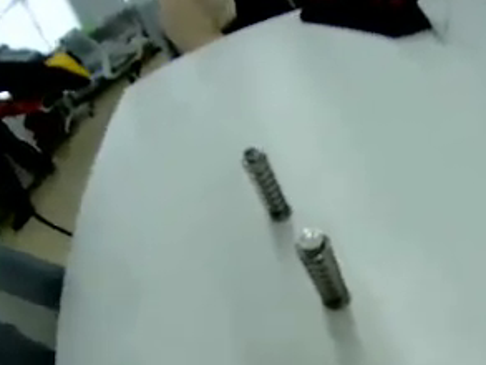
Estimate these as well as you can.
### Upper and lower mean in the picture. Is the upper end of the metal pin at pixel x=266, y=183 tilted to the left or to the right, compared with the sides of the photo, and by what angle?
26 degrees to the left

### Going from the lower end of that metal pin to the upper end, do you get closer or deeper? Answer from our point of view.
closer

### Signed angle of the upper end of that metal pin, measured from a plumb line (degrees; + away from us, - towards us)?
0

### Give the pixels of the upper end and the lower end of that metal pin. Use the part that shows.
x=249, y=147 and x=284, y=219

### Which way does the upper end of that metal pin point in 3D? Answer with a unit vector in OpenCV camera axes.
(-0.39, -0.70, -0.60)

